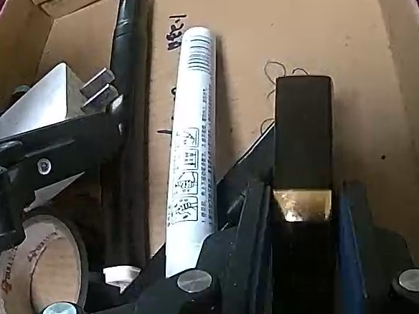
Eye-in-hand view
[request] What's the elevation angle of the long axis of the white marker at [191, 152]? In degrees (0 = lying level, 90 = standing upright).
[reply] 11 deg
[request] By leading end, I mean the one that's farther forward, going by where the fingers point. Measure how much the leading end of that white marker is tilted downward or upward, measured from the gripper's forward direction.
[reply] Up by 28 deg
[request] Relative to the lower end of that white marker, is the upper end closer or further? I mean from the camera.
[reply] Further
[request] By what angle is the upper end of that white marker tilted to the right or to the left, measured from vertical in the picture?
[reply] Right by 2 deg
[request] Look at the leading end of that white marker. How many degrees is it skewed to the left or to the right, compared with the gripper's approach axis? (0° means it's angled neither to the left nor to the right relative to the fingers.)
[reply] Left by 9 deg
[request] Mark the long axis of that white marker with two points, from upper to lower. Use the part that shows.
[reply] [198, 27] and [190, 277]
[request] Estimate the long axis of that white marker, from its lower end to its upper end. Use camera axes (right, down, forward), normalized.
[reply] [0.00, -0.78, 0.62]
